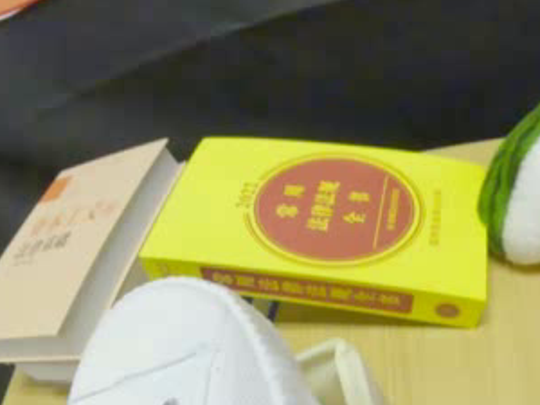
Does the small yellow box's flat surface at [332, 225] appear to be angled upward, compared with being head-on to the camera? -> yes
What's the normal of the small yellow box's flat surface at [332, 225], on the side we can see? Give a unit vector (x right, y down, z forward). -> [-0.13, -0.70, -0.71]
